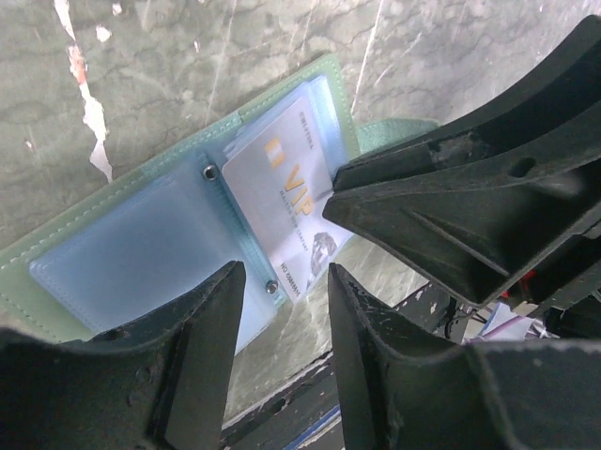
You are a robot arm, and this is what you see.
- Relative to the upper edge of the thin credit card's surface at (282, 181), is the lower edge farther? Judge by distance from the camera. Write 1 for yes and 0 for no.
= 1
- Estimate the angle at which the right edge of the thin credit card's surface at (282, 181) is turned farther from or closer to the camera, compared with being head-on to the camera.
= Farther from the camera by 36°.
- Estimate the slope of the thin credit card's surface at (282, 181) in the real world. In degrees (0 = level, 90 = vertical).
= 4°.
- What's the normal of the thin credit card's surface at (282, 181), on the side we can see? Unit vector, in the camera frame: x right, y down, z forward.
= (0.62, 0.28, -0.74)
